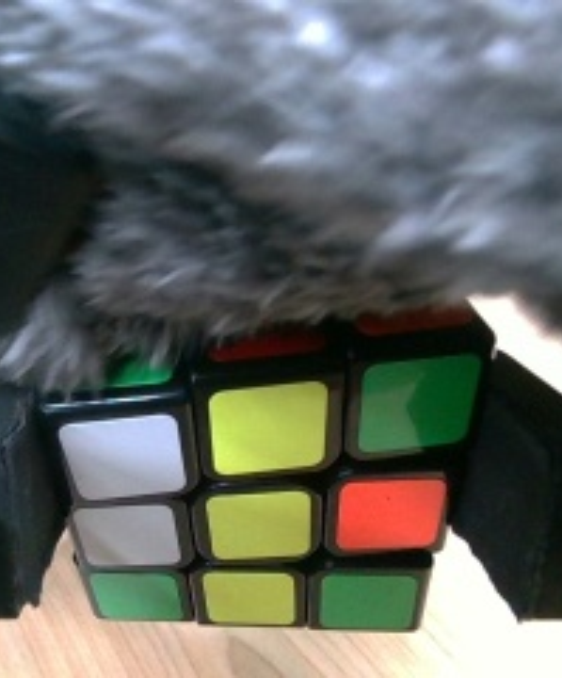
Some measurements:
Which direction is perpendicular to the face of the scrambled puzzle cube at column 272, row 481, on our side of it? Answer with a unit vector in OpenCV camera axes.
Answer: [0.11, 0.43, -0.90]
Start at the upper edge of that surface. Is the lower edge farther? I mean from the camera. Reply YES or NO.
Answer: YES
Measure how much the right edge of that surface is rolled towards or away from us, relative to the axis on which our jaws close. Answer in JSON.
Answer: {"direction": "towards", "degrees": 1}
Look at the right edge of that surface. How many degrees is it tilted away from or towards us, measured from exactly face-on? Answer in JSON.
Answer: {"direction": "away", "degrees": 6}
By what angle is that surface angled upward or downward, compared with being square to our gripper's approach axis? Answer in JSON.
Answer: {"direction": "down", "degrees": 7}
